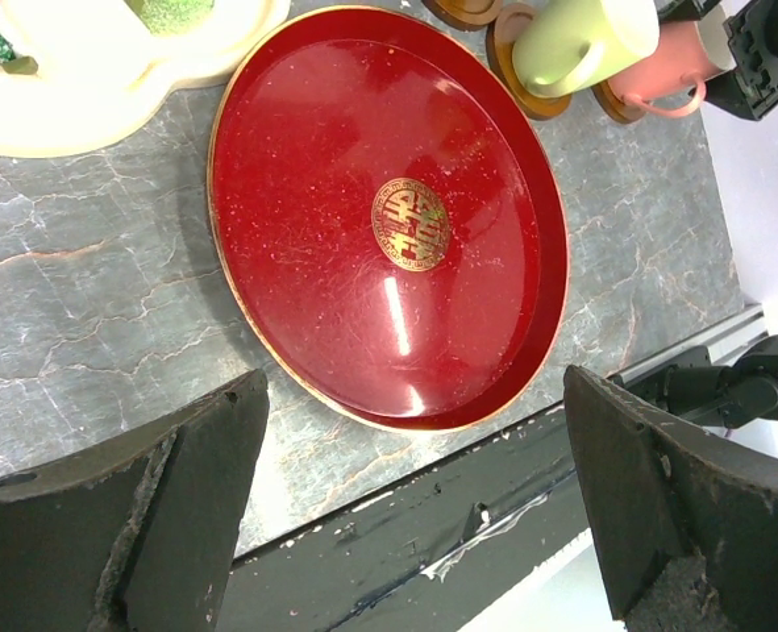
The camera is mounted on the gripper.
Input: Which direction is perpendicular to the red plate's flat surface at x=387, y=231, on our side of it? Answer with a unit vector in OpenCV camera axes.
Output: (0.54, -0.12, -0.83)
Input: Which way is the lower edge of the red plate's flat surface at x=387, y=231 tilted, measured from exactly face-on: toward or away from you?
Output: toward me
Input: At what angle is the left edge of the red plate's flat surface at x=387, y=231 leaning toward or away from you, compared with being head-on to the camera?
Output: toward me by 34°
